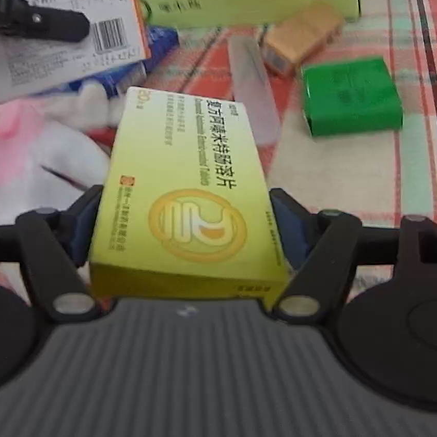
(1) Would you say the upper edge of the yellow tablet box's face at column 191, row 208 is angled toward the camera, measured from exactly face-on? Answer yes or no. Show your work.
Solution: Normal (right, down, forward): [0.21, -0.66, -0.72]
Result: no
